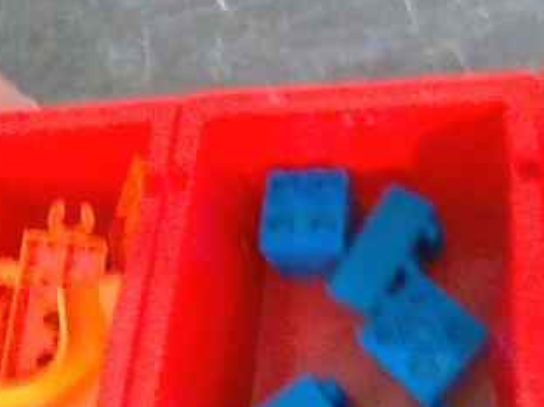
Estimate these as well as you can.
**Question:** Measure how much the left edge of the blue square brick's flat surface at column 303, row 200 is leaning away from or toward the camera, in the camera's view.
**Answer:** 9° away

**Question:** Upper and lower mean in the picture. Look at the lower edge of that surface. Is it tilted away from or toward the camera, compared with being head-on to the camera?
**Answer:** toward

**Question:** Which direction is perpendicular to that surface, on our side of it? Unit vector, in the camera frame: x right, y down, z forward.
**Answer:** [-0.18, -0.37, -0.91]

